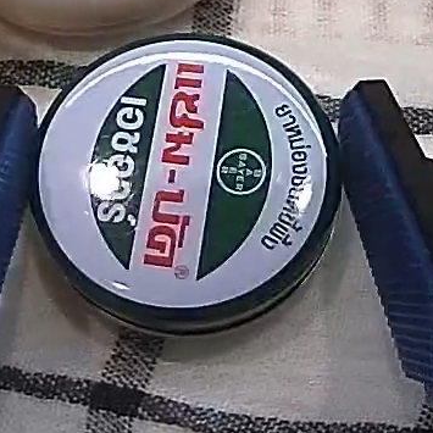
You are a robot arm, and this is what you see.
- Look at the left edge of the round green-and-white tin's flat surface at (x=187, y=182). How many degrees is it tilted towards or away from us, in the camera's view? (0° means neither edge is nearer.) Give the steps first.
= Normal (right, down, forward): [-0.03, -0.26, -0.97]
Result: 4° away.
